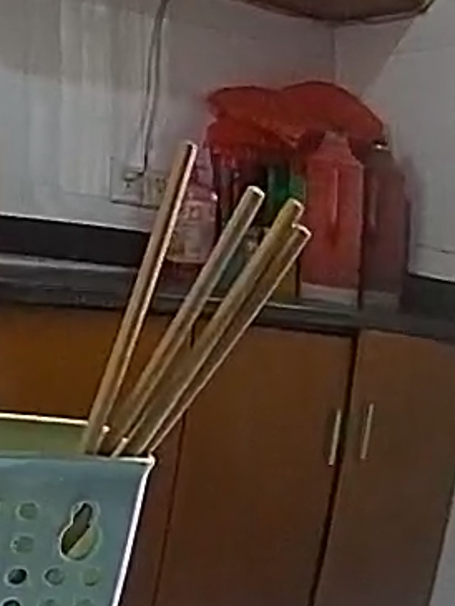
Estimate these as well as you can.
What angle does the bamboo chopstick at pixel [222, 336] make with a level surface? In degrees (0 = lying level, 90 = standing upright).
61°
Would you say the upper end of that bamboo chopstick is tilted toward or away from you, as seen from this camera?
toward
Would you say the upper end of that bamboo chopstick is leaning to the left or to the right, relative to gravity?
right
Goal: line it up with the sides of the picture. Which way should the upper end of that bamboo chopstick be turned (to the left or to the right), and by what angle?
turn it 34° left
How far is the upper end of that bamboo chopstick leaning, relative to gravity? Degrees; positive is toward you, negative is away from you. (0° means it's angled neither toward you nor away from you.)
11
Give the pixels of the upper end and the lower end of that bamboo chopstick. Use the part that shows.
[303, 211] and [135, 459]
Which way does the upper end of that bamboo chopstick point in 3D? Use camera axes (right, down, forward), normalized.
(0.57, -0.79, -0.20)
